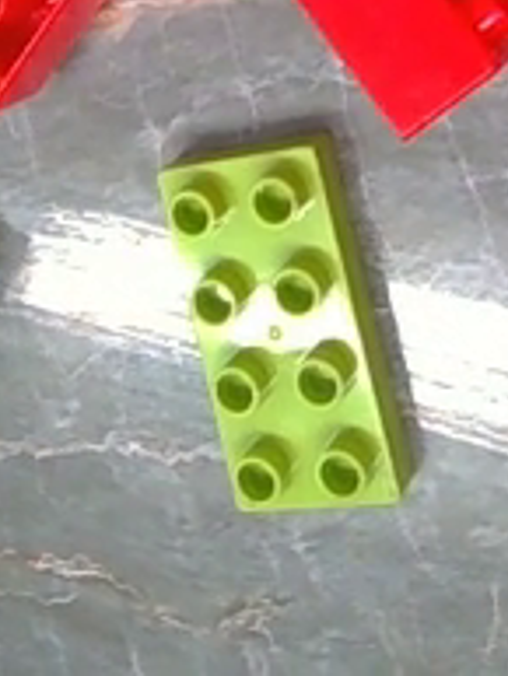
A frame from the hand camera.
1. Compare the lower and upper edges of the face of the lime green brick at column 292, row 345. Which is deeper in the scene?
the lower edge
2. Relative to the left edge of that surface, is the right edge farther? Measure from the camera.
no
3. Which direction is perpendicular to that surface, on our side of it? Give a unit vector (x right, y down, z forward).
[-0.36, 0.36, -0.86]
